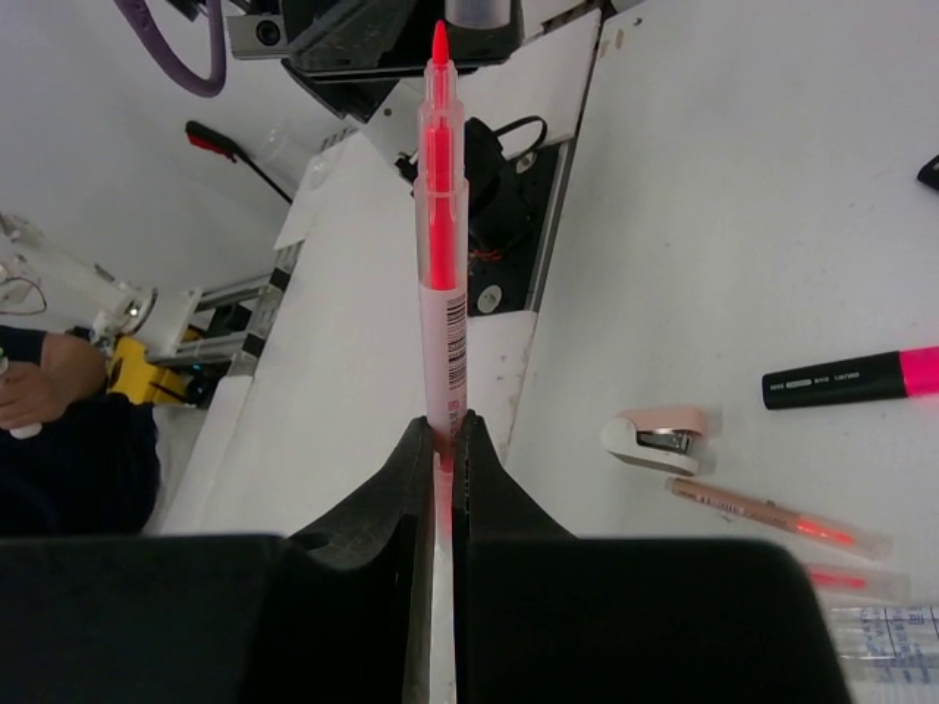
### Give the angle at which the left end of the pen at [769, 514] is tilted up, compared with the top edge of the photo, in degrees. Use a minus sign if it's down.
17

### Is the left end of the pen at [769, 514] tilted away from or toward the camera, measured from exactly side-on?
Away

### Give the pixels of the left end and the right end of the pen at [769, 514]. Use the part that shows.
[668, 484] and [889, 550]

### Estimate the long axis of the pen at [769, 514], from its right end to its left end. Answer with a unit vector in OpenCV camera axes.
(-0.71, -0.13, 0.69)

